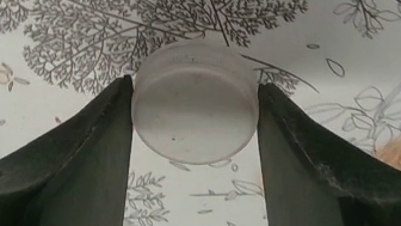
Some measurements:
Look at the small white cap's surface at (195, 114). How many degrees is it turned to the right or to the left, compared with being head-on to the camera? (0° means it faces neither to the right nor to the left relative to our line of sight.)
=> 4 degrees to the left
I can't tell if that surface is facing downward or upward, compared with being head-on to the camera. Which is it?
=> downward
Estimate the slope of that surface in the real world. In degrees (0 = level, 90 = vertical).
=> 5 degrees
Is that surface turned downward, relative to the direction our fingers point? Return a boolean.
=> false
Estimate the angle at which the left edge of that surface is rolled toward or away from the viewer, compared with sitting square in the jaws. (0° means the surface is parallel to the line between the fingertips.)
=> 2 degrees away from the viewer
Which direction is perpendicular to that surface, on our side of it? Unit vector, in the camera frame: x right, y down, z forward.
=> (-0.05, 0.57, -0.82)
